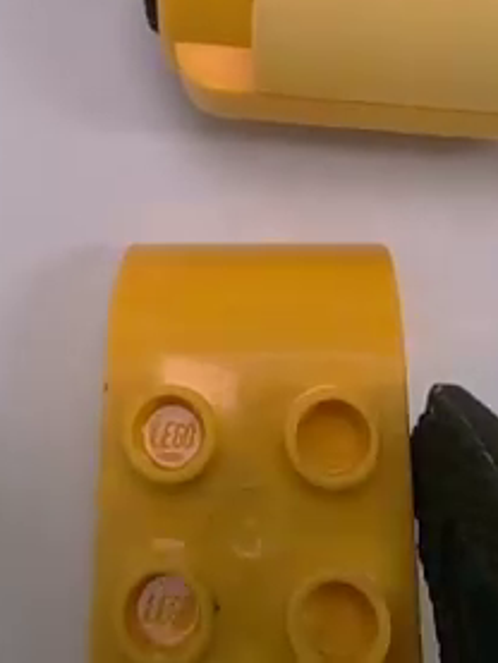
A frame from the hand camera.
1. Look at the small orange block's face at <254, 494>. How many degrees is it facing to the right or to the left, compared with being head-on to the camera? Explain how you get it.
Normal (right, down, forward): x=0.06, y=-0.10, z=-0.99
Result: to the right by 4 deg
